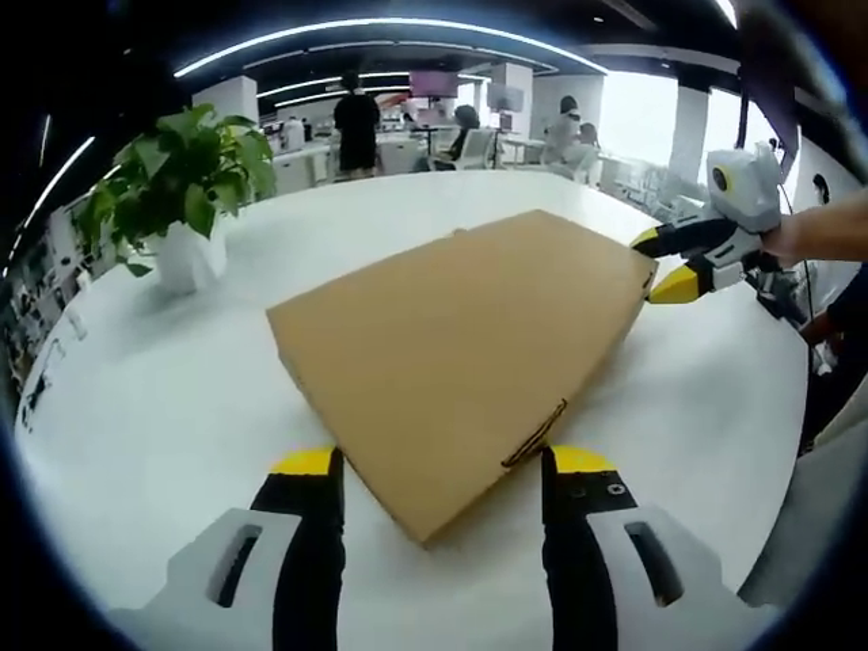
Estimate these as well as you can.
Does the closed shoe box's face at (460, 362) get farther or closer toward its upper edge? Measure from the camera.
farther

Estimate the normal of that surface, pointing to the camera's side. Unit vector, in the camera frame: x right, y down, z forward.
[-0.01, -0.76, -0.65]

